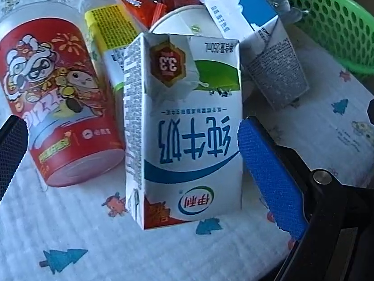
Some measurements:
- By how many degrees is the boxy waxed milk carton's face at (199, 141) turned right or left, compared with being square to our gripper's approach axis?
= Right by 13°.
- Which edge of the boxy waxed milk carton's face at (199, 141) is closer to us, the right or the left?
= The left edge.
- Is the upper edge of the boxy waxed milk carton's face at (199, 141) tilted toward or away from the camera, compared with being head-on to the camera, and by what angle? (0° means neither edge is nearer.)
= Toward the camera by 2°.
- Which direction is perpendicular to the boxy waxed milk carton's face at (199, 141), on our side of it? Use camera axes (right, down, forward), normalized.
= [0.39, 0.04, -0.92]
